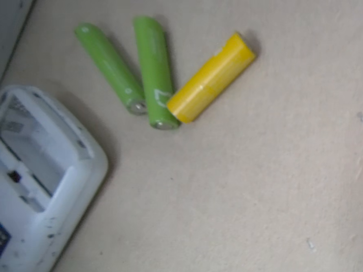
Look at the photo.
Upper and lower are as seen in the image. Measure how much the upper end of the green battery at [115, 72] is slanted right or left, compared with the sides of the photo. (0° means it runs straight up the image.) 35 degrees left
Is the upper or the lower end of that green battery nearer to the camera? lower
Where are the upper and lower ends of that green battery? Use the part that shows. [81, 23] and [143, 113]
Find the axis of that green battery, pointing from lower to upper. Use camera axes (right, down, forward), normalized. x=-0.39, y=-0.69, z=0.61
